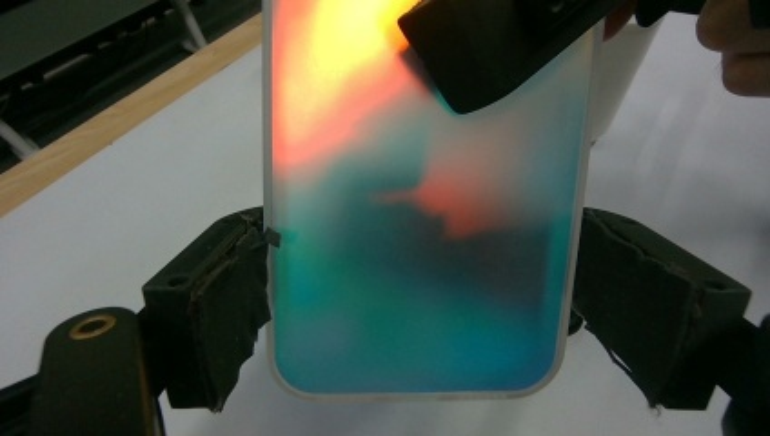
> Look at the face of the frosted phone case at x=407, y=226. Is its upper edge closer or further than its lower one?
closer
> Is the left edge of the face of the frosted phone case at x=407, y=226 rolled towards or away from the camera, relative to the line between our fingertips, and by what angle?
0 deg
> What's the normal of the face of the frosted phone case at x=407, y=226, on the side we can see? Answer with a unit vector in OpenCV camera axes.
x=0.00, y=0.20, z=-0.98
